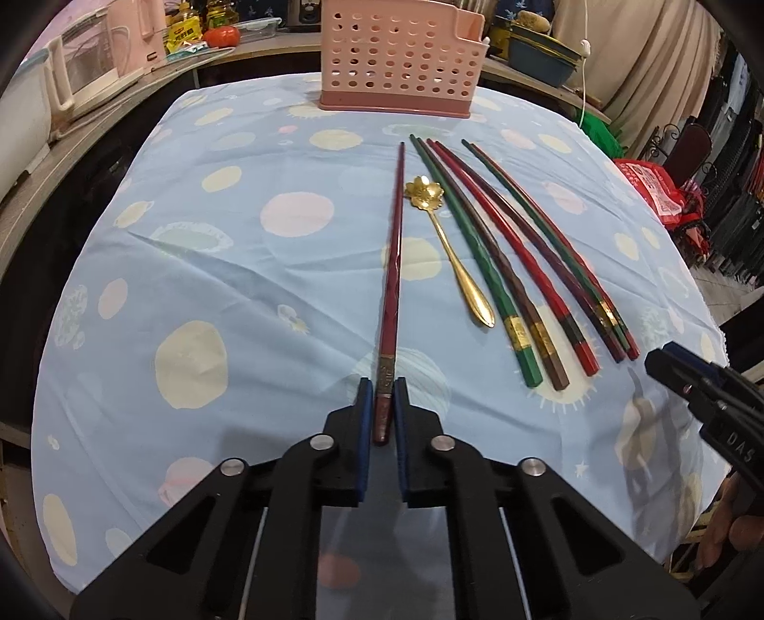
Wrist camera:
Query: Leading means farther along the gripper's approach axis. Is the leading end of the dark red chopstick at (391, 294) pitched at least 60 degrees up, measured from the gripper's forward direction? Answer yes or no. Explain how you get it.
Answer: Ends: upper (402, 143); lower (379, 446)
Axis, lower to upper (right, down, forward): [0.08, -0.86, 0.51]
Fingers: [-0.01, -0.27, 0.96]
Result: no
